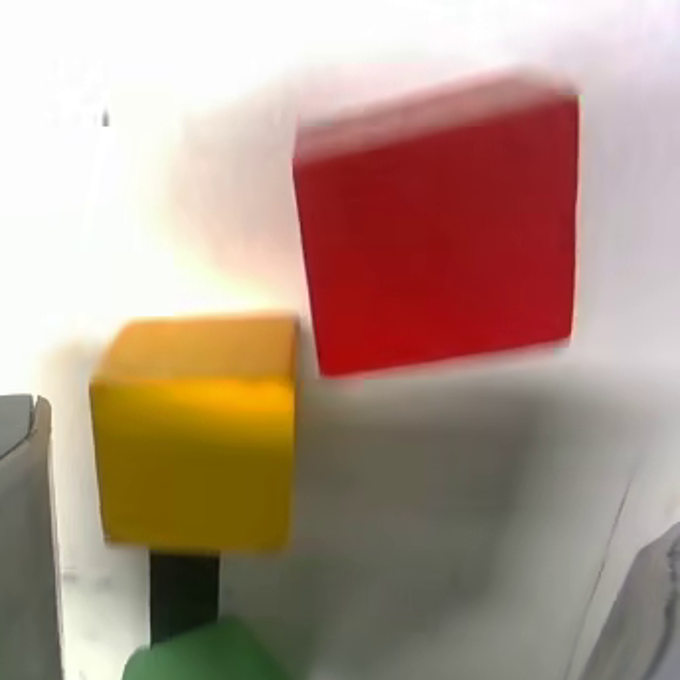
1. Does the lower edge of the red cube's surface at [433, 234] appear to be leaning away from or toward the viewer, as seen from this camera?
away
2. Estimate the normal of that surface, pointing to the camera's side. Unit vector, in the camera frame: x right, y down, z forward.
[0.02, 0.36, -0.93]
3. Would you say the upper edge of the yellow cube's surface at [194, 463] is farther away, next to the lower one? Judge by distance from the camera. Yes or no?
no
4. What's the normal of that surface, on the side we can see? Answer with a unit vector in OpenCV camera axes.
[0.04, 0.35, -0.94]
